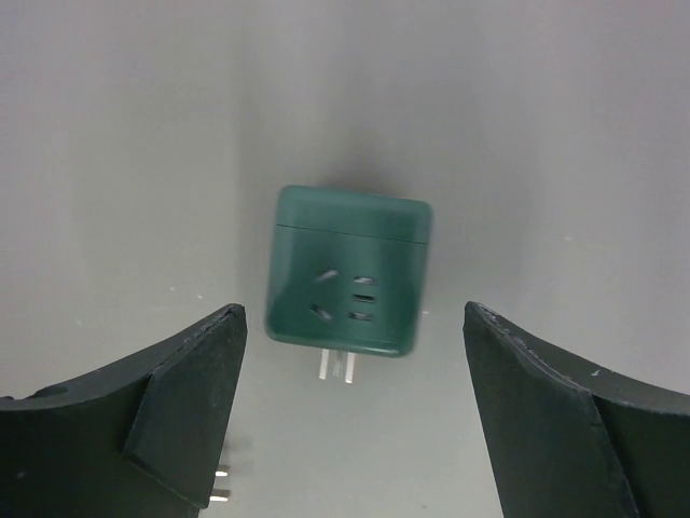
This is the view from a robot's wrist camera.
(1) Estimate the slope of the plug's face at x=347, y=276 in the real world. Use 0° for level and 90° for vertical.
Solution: 1°
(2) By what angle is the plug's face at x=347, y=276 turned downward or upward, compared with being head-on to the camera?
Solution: 7° downward
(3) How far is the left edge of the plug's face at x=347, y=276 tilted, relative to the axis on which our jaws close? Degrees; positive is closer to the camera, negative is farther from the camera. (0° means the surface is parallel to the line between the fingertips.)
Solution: -2
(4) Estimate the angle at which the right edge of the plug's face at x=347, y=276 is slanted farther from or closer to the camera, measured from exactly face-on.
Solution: 3° closer to the camera
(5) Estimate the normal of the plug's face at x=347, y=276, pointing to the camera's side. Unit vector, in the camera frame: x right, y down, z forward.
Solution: [-0.06, 0.09, -0.99]
